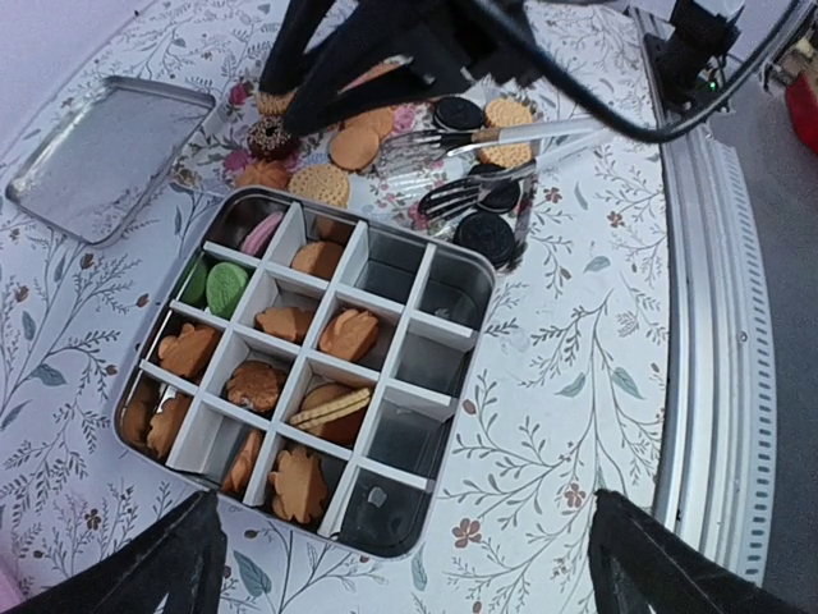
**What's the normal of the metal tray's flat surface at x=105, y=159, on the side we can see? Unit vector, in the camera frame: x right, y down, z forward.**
x=0.10, y=-0.40, z=-0.91

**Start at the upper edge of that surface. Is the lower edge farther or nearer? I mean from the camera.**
Nearer

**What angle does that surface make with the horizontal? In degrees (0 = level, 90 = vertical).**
0 deg

